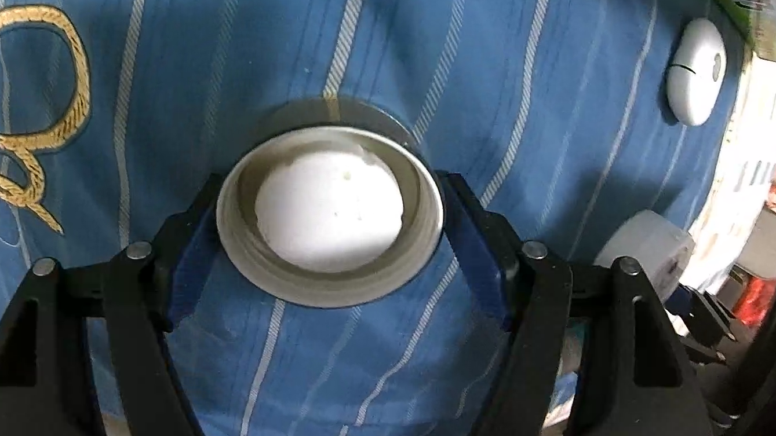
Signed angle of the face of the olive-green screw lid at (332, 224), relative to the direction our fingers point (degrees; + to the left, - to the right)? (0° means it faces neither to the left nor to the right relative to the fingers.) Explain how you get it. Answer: Normal (right, down, forward): x=0.21, y=0.44, z=-0.87
Fingers: x=-0.15, y=-0.60, z=0.78
Result: -3
